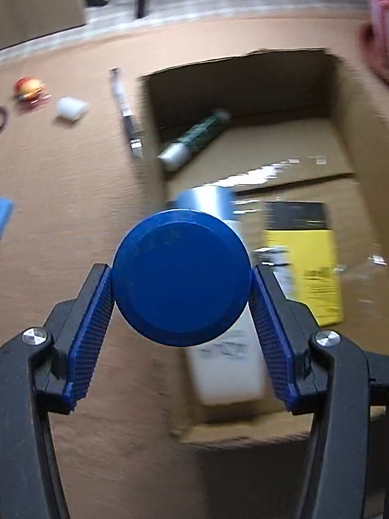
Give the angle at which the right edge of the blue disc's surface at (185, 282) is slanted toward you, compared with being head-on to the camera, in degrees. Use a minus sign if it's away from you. 2
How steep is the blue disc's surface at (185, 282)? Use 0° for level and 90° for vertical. 19 degrees
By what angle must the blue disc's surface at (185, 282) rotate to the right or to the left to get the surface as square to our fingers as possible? turn it 3 degrees right
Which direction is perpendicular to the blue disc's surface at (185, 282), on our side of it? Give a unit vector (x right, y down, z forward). [0.00, -0.02, -1.00]
